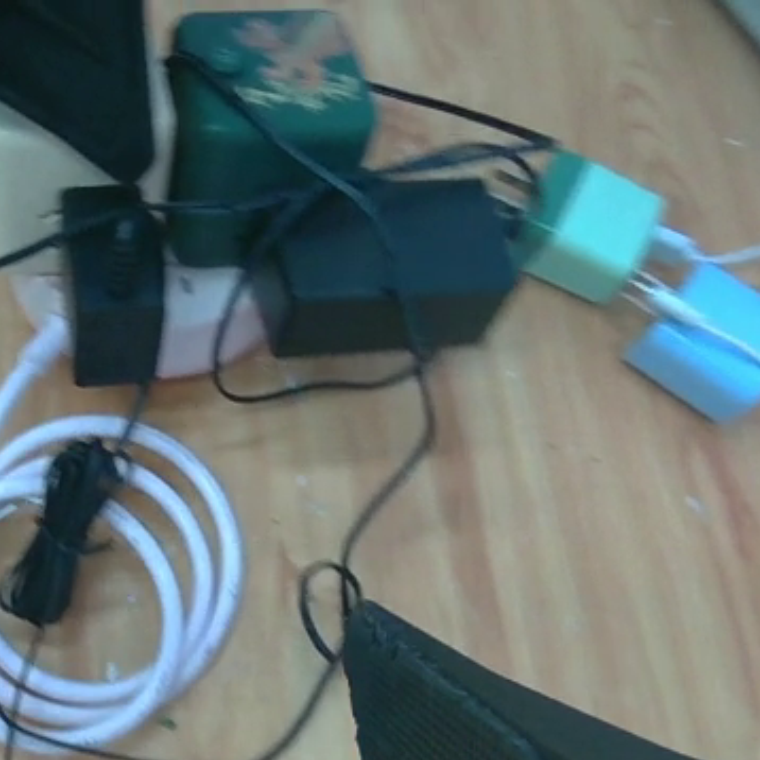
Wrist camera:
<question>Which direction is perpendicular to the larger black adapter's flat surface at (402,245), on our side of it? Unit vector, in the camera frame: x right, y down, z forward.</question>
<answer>x=0.34, y=-0.45, z=-0.82</answer>
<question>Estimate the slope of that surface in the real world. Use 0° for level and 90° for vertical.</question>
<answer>5°</answer>
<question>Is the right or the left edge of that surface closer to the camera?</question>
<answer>The left edge</answer>
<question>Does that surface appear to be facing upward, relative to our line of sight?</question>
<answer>Yes</answer>
